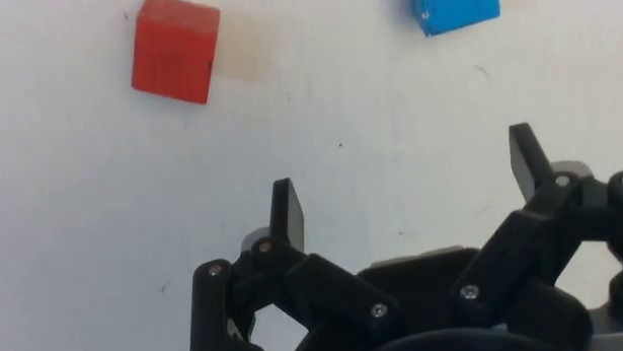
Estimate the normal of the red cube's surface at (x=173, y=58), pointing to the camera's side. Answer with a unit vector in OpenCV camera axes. [0.07, 0.51, -0.86]
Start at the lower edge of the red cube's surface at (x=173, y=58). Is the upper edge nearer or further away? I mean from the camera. nearer
